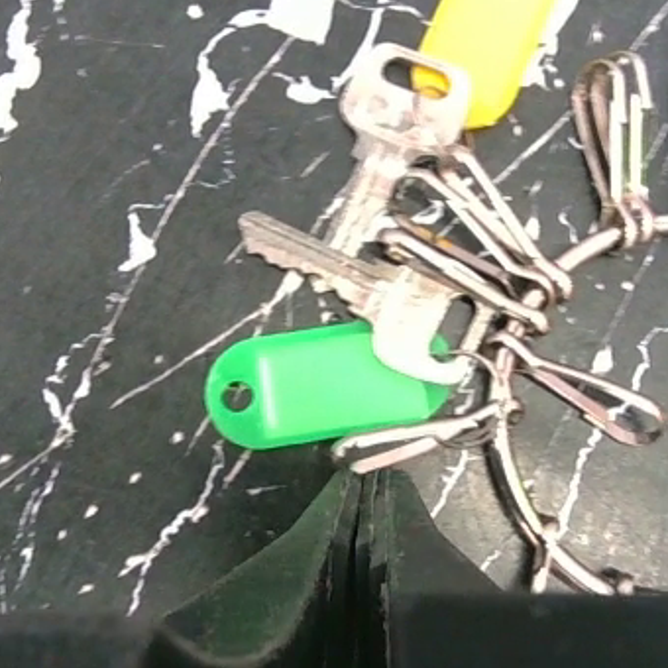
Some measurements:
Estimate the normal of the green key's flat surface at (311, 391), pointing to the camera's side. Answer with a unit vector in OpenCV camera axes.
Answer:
x=-0.04, y=-0.19, z=-0.98
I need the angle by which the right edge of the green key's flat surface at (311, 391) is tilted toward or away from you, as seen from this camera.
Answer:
toward me by 4 degrees
